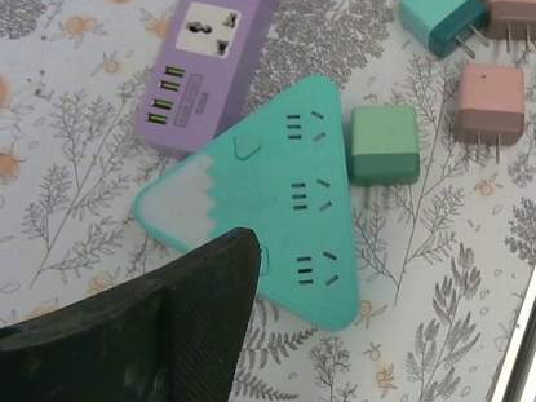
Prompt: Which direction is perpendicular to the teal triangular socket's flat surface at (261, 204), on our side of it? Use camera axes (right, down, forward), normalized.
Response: [-0.04, -0.21, -0.98]

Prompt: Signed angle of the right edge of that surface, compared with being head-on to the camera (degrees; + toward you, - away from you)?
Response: 3

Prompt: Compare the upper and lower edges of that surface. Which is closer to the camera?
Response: The lower edge

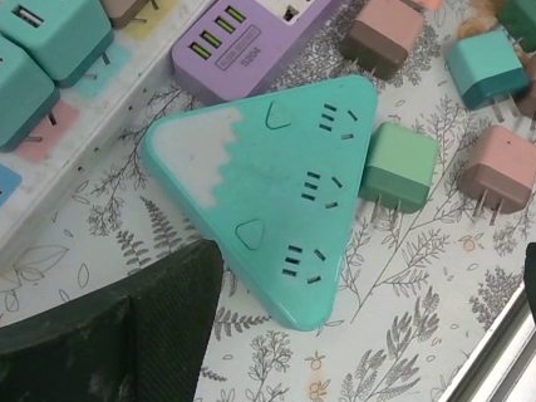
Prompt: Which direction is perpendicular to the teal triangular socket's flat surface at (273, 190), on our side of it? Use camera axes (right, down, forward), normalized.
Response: [0.25, -0.14, -0.96]

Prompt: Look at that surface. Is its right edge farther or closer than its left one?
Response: Farther

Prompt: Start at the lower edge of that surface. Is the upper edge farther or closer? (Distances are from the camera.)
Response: Farther

